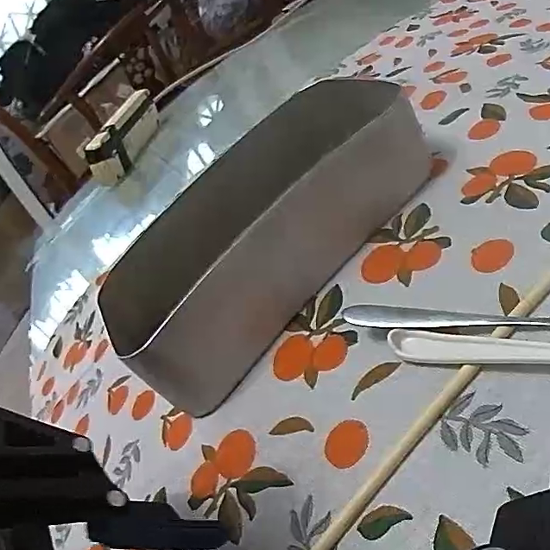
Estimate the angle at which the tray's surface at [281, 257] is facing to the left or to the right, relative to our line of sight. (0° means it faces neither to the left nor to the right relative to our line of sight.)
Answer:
28 deg right
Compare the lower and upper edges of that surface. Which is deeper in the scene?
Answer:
lower
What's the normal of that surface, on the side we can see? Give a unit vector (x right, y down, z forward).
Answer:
(0.44, 0.30, -0.85)
